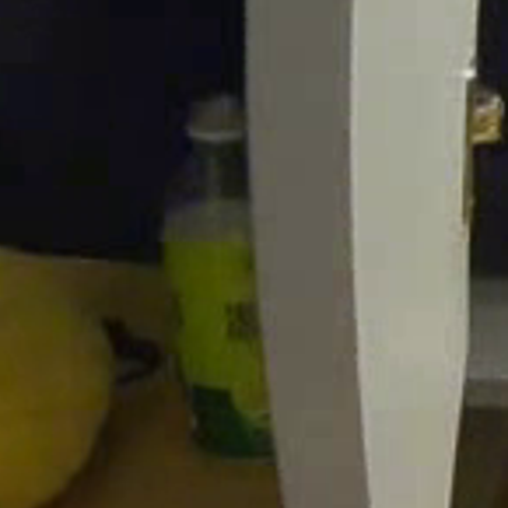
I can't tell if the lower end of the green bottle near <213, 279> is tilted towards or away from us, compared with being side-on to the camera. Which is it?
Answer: away from us
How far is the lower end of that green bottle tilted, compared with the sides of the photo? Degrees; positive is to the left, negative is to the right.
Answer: -3
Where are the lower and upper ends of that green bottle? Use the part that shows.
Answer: <228, 462> and <210, 96>
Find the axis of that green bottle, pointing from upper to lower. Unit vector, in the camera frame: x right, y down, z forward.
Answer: [0.03, 0.99, 0.14]
